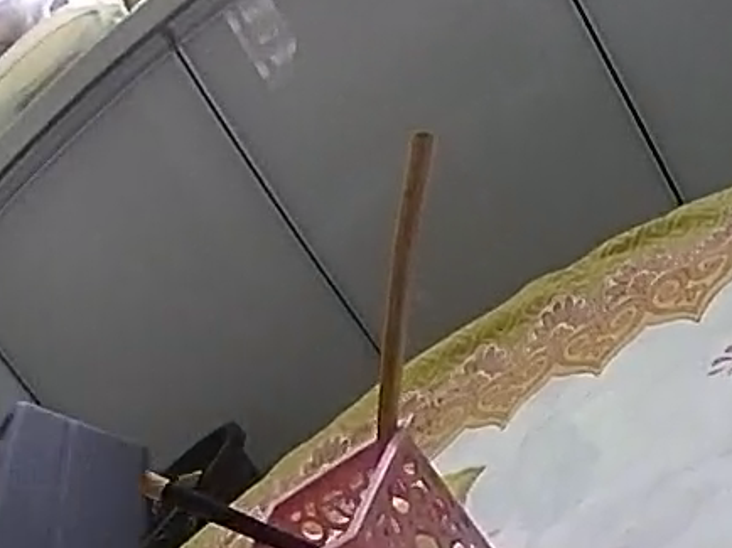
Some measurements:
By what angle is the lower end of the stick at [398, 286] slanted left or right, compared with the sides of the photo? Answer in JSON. {"direction": "left", "degrees": 7}
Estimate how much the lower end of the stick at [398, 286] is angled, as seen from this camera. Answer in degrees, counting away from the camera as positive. -5
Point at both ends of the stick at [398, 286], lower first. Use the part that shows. [383, 444] and [423, 130]
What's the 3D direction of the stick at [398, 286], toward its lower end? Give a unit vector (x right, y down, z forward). x=-0.07, y=0.99, z=-0.10
